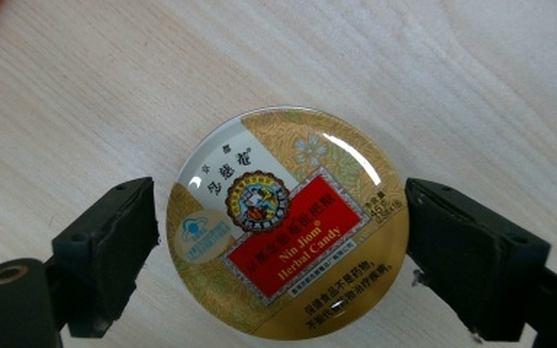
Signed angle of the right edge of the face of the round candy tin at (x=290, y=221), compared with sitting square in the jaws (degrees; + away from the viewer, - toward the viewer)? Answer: -3
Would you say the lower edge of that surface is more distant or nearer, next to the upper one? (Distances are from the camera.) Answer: more distant
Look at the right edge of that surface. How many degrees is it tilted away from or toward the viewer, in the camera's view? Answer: away from the viewer by 5°
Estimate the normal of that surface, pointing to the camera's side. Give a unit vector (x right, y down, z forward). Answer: [0.05, 0.14, -0.99]
